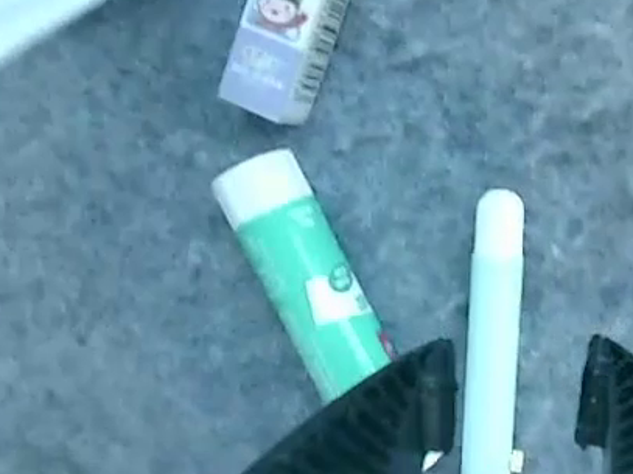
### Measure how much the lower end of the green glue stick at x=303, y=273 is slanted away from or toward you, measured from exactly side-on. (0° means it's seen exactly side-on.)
Toward by 4°.

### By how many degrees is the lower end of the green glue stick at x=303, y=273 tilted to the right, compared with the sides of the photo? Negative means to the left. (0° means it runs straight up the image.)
28

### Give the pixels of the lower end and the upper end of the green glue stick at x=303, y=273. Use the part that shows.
x=361, y=382 and x=242, y=161

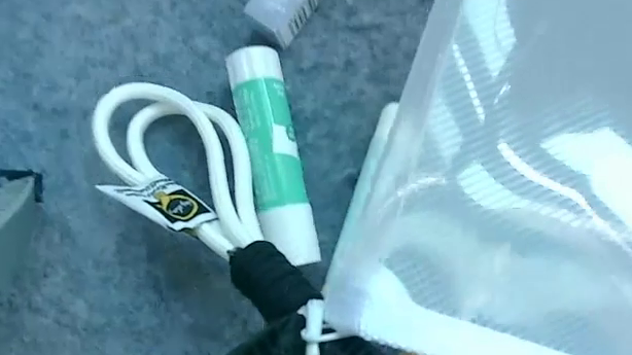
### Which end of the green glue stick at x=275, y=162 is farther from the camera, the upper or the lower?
Upper.

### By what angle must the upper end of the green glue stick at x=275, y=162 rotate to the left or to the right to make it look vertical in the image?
Turn it right by 12°.

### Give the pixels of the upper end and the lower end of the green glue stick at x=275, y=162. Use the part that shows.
x=249, y=46 and x=297, y=266

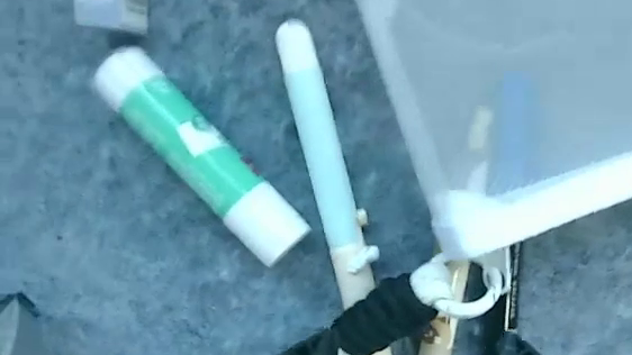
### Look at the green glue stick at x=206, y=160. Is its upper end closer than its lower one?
No.

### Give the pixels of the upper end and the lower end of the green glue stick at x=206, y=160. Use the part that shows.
x=109, y=56 and x=289, y=249

